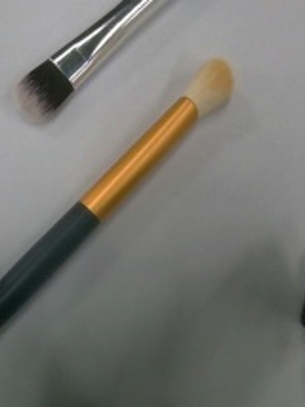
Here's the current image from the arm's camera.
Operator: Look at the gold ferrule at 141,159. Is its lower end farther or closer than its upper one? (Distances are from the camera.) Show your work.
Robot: Ends: lower 91,211; upper 194,104
Axis, upper to lower (right, down, forward): (-0.67, 0.71, -0.23)
Result: closer
